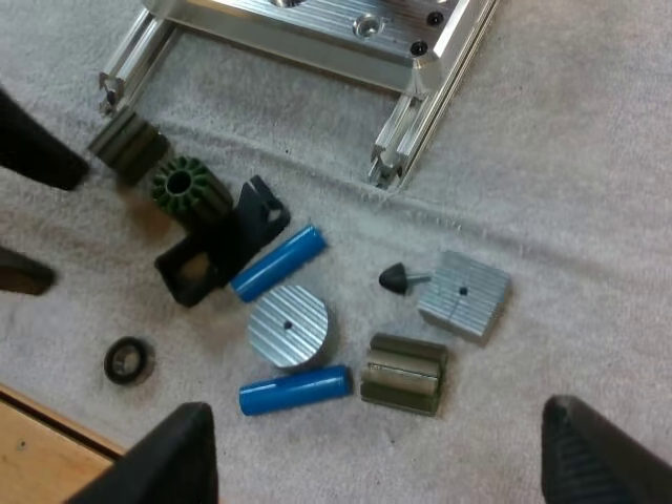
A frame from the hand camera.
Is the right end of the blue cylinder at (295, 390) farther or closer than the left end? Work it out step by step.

Ends: right (349, 377); left (240, 404)
Axis, left to right (right, down, forward): [0.95, -0.26, -0.16]
Result: Closer.

